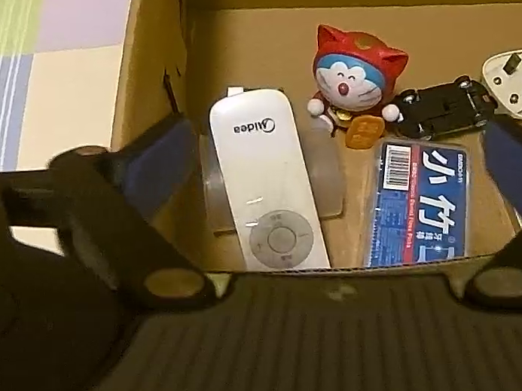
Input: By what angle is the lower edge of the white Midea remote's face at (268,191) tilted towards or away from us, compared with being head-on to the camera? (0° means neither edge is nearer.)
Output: 10 degrees away from us.
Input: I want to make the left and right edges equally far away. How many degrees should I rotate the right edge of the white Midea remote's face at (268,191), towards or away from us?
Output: Turn it 2 degrees towards us.
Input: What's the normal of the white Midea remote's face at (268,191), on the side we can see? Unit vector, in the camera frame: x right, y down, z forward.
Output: (0.03, 0.18, -0.98)
